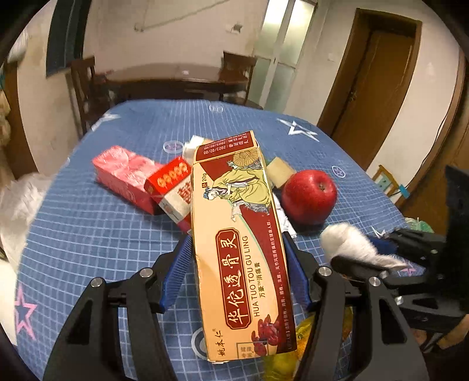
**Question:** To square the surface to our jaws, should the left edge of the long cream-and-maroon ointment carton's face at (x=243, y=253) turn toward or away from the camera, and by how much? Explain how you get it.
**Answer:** Normal (right, down, forward): x=-0.23, y=-0.53, z=-0.82
Line between the fingertips: x=1.00, y=0.01, z=0.00
Result: turn it toward the camera by 14°

